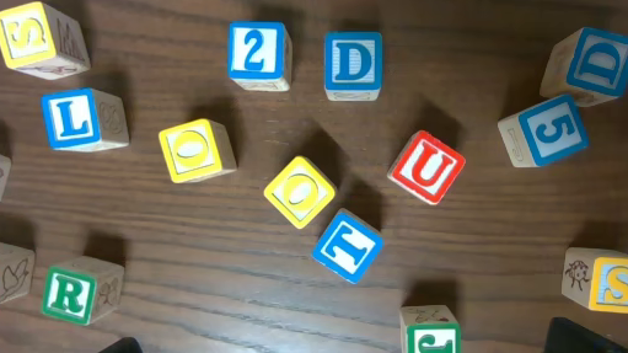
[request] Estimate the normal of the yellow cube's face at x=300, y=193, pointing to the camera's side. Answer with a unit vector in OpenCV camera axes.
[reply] [-0.09, 0.00, -1.00]
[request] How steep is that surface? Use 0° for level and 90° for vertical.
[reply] 0°.
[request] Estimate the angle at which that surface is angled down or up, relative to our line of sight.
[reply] 3° down.
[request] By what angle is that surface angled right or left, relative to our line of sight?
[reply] 7° left.
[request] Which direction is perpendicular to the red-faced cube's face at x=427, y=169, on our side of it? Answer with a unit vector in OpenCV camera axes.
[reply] [-0.09, -0.01, -1.00]
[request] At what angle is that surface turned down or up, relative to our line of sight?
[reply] 1° up.
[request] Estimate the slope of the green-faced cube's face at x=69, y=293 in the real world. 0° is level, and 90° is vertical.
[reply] 1°.
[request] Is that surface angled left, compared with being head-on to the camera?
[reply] Yes.
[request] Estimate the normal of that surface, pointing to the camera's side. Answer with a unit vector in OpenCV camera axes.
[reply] [-0.09, -0.01, -1.00]
